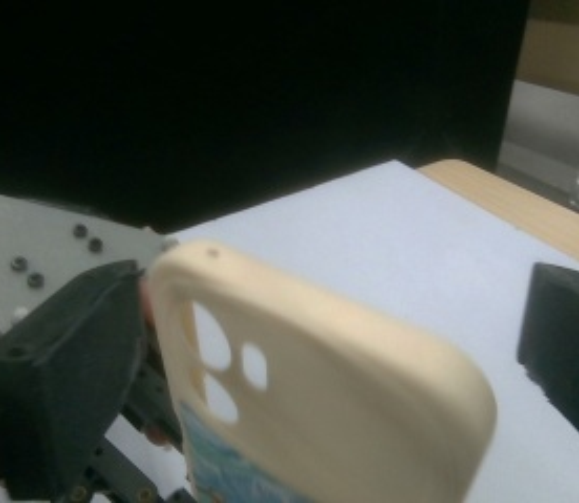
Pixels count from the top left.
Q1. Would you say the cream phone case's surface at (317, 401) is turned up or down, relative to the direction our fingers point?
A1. Down

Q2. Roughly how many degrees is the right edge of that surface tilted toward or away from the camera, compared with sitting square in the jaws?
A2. Toward by 33 deg

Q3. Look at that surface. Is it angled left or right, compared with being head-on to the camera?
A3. Left

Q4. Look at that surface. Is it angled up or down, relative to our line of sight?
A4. Down

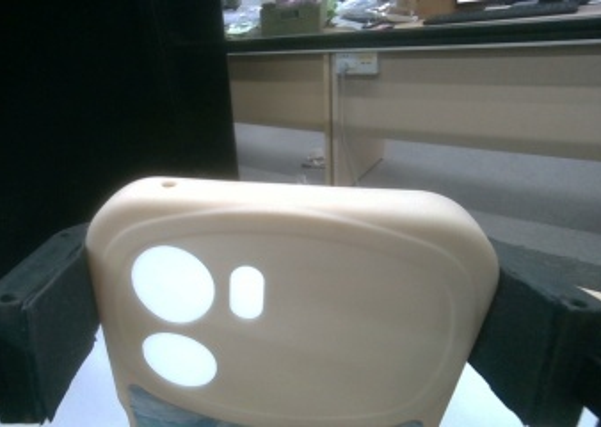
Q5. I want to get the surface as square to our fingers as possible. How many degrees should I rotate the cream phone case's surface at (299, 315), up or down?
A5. Turn it up by 3 deg

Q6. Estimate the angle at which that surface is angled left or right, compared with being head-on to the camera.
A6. 0 deg

